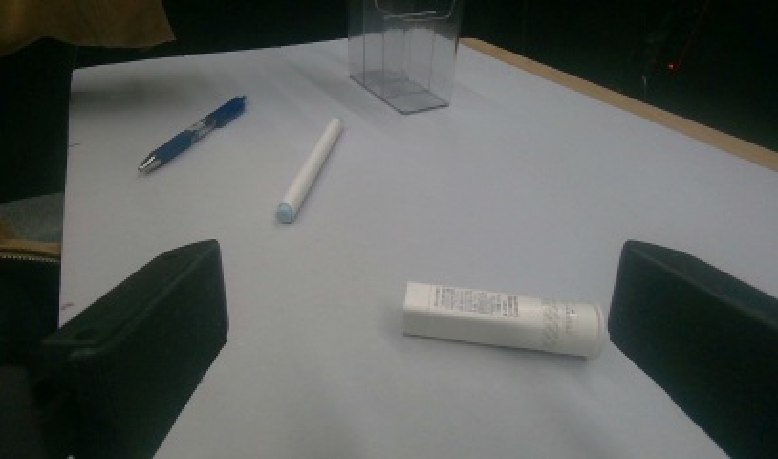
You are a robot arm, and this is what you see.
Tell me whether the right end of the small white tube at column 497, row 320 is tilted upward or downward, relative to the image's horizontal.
Down.
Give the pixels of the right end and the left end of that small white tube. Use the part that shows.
column 605, row 335 and column 404, row 307
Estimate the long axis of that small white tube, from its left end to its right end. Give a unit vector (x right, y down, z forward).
(0.98, 0.11, -0.13)
